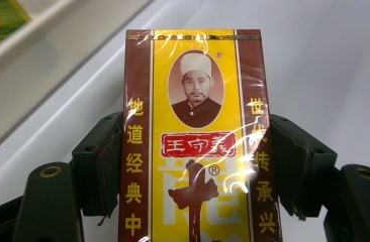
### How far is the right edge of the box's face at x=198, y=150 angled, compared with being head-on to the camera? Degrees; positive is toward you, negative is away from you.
-7

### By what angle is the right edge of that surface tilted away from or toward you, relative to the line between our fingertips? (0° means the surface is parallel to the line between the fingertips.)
1 degree away from me

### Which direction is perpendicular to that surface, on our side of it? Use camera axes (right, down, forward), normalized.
(0.07, -0.23, -0.97)

